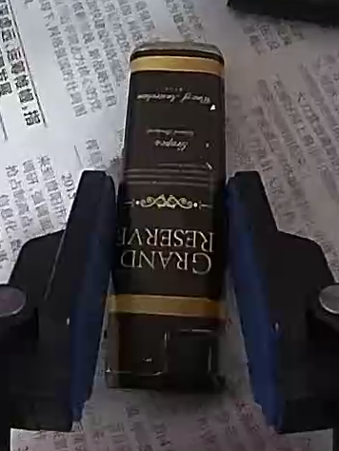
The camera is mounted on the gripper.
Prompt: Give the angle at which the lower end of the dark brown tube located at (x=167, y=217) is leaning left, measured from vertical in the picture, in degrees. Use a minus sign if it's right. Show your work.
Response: Ends: lower (x=158, y=389); upper (x=176, y=43)
Result: 3

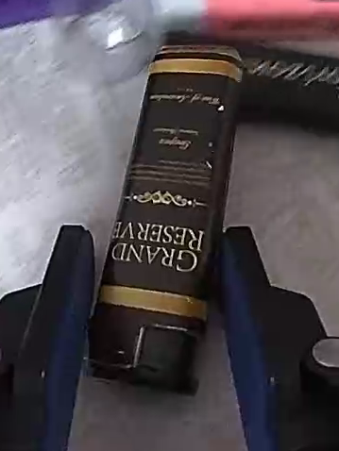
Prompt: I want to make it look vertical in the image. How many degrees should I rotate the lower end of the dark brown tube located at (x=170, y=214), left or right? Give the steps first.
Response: Ends: lower (x=142, y=385); upper (x=196, y=42)
Result: turn it right by 9°

